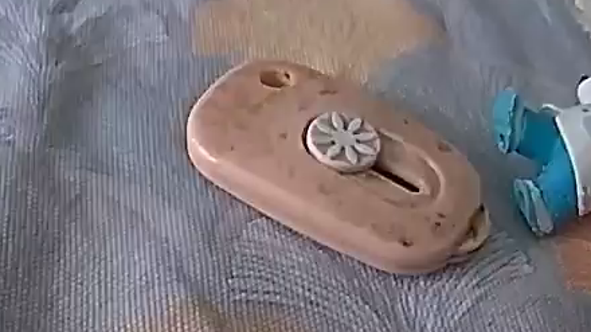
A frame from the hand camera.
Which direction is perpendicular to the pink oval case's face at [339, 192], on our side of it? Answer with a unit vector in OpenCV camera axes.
x=0.15, y=-0.65, z=-0.74
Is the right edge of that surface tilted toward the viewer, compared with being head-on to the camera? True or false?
False
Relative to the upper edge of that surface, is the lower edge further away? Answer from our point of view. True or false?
False
